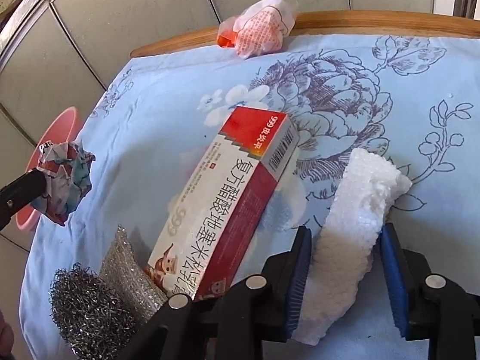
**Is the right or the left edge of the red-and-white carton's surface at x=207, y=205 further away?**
left

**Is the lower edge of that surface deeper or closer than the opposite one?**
closer

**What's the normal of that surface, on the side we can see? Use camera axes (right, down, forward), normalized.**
x=-0.44, y=-0.48, z=-0.76

